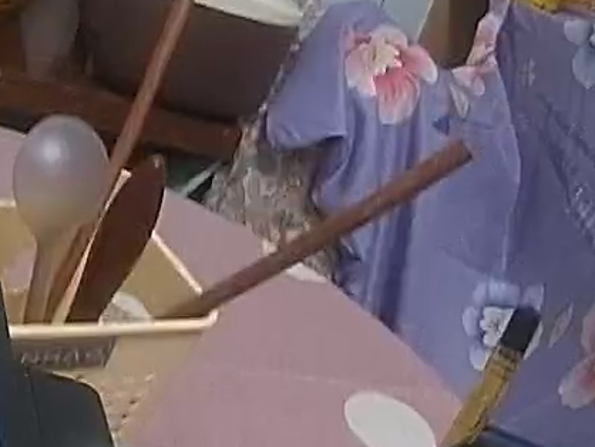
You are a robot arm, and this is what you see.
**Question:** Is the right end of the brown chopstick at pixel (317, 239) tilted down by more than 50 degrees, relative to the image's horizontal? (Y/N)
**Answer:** N

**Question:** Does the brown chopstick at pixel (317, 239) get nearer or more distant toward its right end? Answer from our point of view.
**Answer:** Nearer

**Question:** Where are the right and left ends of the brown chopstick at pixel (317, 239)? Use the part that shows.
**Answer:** (467, 146) and (161, 324)

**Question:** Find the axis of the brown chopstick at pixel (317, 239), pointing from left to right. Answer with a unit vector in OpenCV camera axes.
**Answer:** [0.85, -0.48, -0.23]

